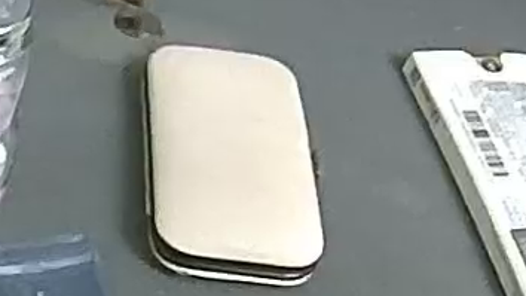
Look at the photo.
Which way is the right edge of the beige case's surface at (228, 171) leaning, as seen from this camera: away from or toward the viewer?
Away from the viewer.

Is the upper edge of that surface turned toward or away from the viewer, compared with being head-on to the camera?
Away from the viewer.

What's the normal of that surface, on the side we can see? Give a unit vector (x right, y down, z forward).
[0.26, -0.67, -0.70]

